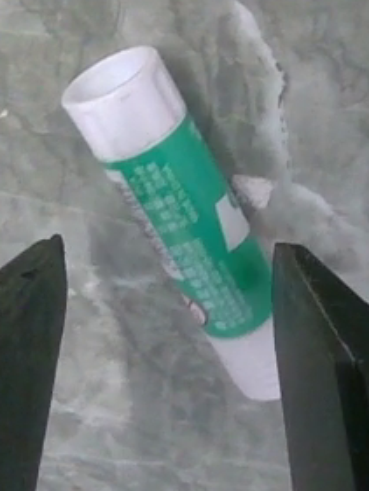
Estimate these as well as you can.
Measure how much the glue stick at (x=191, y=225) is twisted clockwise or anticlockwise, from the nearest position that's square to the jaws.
anticlockwise by 24°
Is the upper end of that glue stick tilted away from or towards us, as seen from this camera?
towards us
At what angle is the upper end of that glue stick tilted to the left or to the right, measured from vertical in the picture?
to the left by 27°
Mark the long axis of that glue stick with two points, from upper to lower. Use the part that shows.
(x=107, y=57) and (x=278, y=397)
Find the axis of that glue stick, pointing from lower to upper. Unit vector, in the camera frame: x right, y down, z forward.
[-0.39, -0.76, -0.52]
